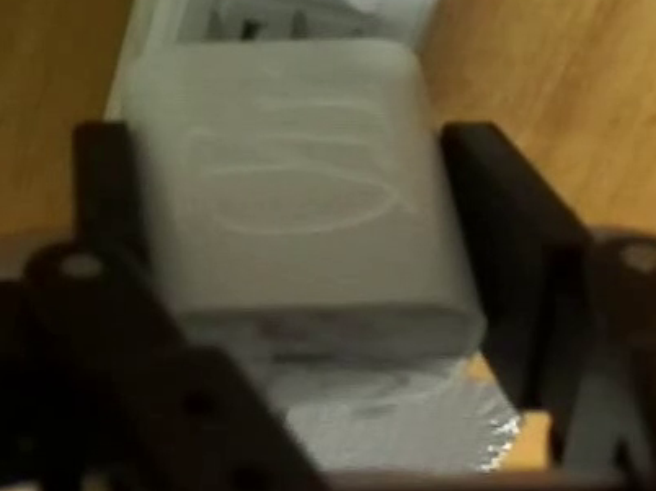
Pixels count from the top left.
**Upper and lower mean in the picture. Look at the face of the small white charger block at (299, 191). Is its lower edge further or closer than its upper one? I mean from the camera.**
Closer

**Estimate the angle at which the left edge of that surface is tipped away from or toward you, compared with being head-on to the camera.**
7° toward me

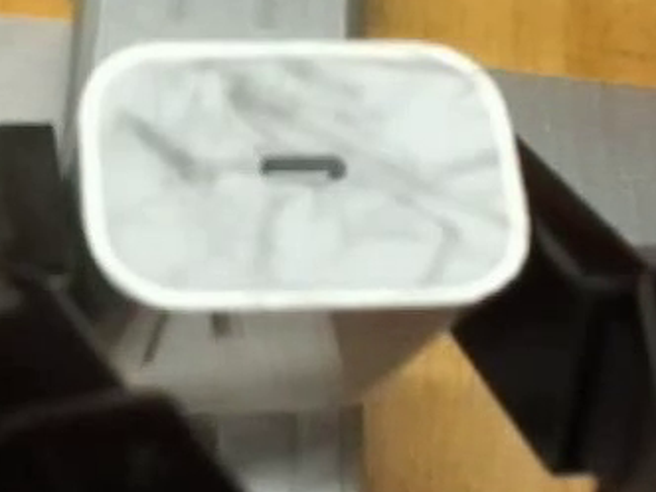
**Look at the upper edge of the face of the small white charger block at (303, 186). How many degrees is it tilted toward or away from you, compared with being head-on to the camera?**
17° away from me

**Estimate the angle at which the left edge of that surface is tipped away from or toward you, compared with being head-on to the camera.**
8° toward me

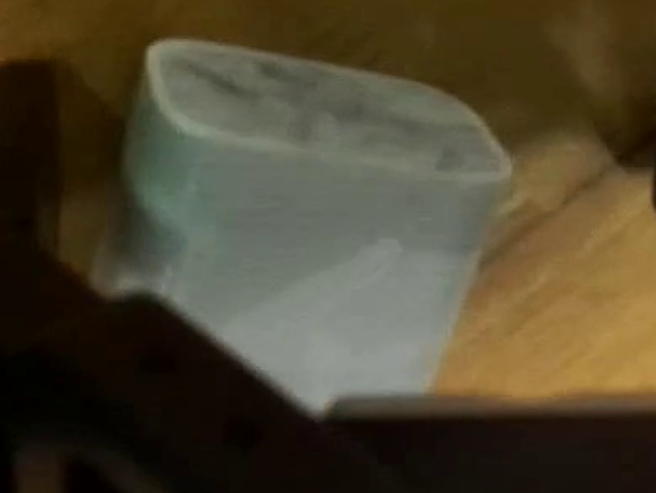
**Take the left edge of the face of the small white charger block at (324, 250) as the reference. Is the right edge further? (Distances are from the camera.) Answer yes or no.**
Yes

